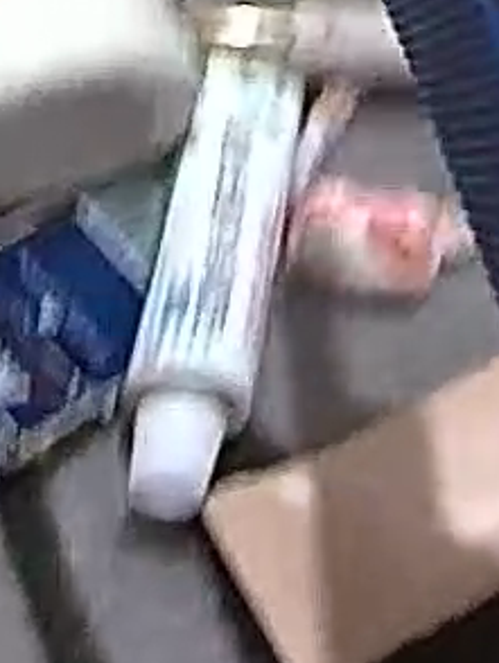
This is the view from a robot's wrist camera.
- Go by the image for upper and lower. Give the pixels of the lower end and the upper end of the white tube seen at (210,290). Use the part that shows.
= (157,520) and (255,55)
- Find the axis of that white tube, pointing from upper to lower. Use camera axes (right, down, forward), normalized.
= [-0.13, 0.84, -0.53]
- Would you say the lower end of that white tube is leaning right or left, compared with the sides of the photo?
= left
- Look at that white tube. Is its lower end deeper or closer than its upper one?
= closer
